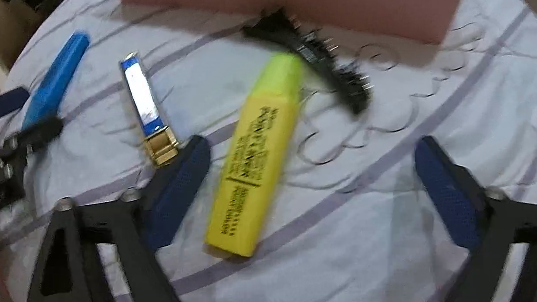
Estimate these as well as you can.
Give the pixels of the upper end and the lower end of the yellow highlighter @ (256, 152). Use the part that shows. (288, 53) and (227, 251)
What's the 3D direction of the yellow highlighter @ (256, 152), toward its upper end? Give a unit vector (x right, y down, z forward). (0.27, -0.92, 0.29)
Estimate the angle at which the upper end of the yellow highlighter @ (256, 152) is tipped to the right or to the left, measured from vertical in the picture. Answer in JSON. {"direction": "right", "degrees": 17}
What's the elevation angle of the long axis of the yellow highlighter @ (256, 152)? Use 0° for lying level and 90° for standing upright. 2°.
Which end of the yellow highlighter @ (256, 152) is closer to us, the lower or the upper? Lower.
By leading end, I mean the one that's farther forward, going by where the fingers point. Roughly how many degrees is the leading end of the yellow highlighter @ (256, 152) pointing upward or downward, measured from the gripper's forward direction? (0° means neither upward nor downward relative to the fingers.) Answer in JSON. {"direction": "up", "degrees": 38}
